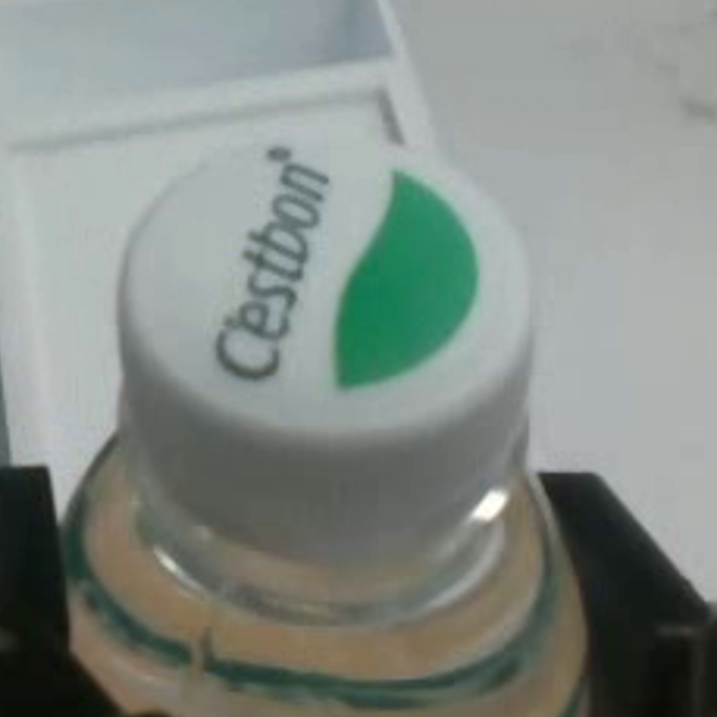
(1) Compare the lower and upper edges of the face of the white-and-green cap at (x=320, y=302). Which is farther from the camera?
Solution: upper
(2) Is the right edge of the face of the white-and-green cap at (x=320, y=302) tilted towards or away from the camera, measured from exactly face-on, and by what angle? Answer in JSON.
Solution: {"direction": "away", "degrees": 4}
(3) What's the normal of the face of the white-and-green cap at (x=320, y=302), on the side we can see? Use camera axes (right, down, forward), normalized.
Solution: x=0.07, y=-0.60, z=-0.80
